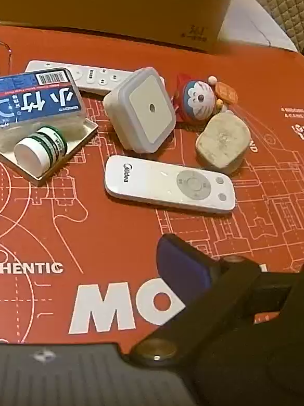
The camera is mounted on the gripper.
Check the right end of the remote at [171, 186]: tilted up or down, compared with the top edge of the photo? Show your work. Ends: right [237, 198]; left [104, 173]
Result: Down
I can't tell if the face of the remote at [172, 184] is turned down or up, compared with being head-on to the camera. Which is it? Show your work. Normal (right, down, forward): [0.28, -0.51, -0.81]
Result: Up
